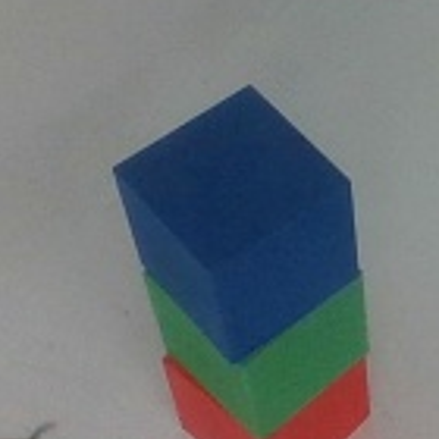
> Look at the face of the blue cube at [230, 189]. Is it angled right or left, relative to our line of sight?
Left.
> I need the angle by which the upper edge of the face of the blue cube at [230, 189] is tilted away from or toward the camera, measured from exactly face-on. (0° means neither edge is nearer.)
Away from the camera by 34°.
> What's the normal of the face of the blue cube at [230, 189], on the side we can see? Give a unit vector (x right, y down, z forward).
[-0.14, -0.53, -0.84]
